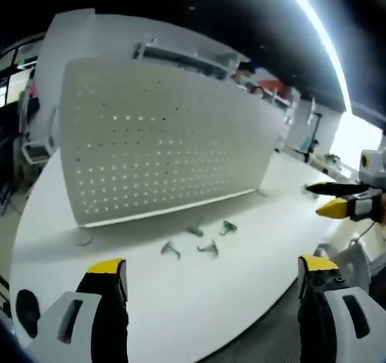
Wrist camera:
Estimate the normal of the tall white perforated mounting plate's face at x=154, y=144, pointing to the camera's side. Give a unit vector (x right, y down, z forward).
[0.52, 0.48, -0.71]
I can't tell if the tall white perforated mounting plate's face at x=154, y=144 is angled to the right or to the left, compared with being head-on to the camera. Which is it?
Right.
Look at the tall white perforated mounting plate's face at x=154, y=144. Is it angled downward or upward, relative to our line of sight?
Down.
